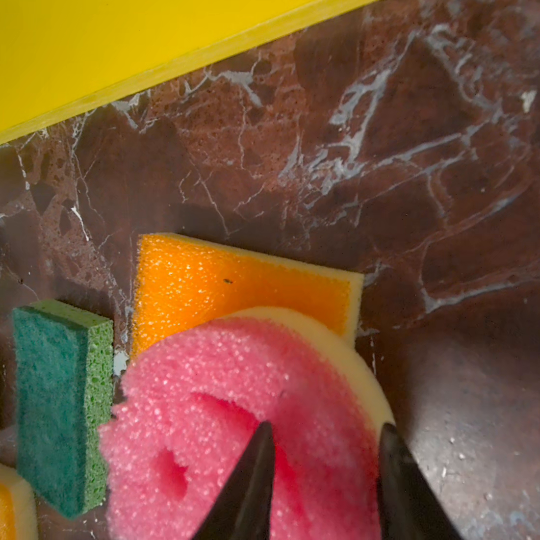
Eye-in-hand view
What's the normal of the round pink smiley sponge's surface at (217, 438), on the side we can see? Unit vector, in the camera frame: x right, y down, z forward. (-0.53, 0.05, -0.85)
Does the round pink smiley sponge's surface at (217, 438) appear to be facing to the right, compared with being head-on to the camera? no
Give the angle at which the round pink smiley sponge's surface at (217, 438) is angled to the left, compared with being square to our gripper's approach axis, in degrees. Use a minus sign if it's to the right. 26
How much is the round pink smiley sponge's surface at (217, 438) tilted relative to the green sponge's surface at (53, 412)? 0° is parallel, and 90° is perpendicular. 4 degrees
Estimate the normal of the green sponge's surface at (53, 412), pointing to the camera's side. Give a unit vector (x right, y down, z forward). (-0.56, 0.11, -0.82)
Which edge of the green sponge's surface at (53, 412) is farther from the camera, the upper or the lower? the lower edge
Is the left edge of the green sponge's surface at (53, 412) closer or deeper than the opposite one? deeper
